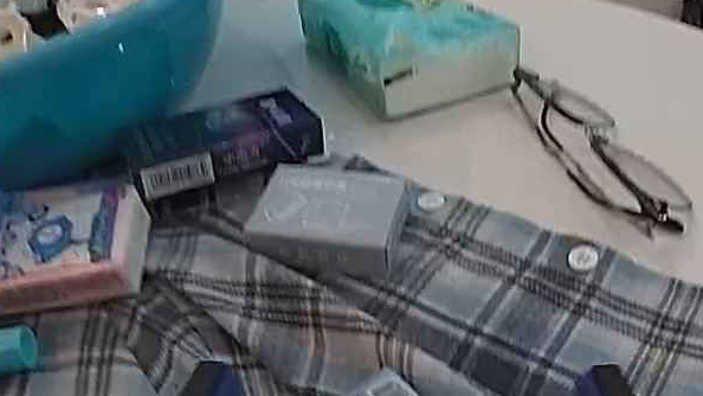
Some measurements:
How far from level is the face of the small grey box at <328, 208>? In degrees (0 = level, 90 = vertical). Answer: 2 degrees
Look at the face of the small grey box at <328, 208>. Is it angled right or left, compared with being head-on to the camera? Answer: left
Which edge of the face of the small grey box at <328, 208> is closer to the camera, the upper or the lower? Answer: lower
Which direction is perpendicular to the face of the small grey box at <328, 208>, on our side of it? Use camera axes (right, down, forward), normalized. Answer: [-0.09, -0.76, -0.64]
